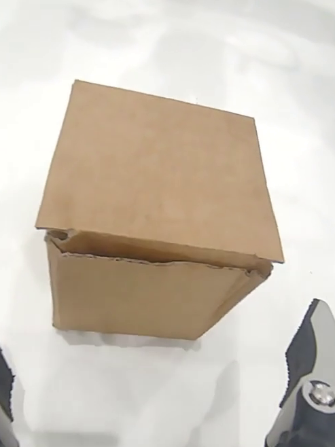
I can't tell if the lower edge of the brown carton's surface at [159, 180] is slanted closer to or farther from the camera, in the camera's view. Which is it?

closer

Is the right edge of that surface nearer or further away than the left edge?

further away

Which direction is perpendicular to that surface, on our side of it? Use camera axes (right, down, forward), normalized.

(0.21, -0.63, -0.74)

